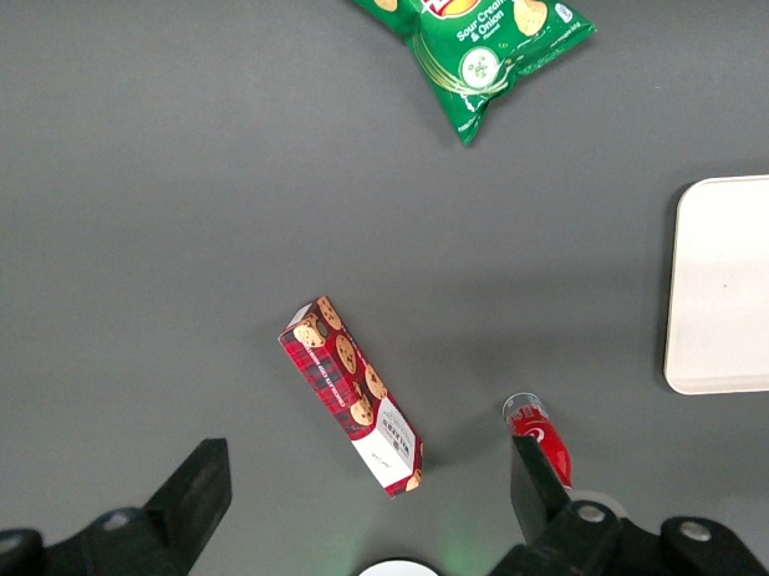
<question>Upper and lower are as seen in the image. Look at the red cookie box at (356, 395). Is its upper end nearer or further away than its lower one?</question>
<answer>nearer</answer>
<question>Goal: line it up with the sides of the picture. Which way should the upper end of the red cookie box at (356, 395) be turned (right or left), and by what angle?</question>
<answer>turn it right by 33°</answer>
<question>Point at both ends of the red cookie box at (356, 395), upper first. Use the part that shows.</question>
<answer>(300, 309) and (416, 487)</answer>
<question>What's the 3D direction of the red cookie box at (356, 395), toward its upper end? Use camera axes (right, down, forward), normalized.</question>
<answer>(-0.51, -0.84, -0.18)</answer>
